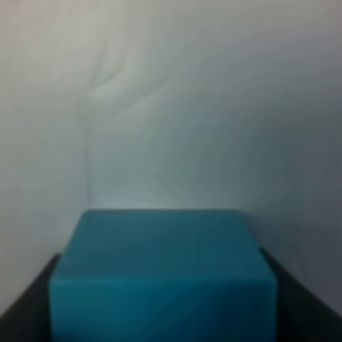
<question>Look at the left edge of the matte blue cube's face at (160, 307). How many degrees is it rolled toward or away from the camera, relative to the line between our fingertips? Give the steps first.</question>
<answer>Normal (right, down, forward): (0.08, 0.24, -0.97)
Line between the fingertips: (0.99, 0.00, 0.10)
Result: 1 deg away from the camera</answer>
